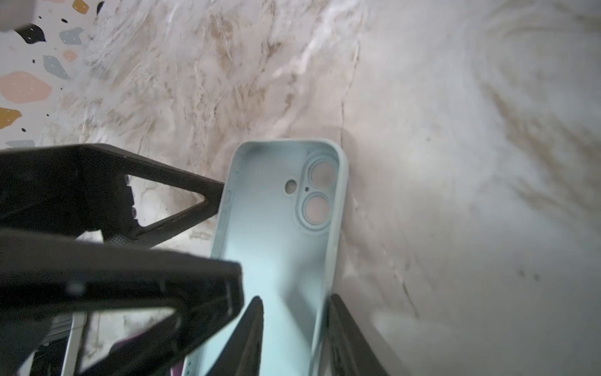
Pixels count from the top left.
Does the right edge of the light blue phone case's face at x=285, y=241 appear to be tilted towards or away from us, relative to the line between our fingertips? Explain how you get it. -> Normal (right, down, forward): (-0.43, -0.21, -0.88)
Line between the fingertips: (1.00, 0.00, 0.03)
Result: Towards us.
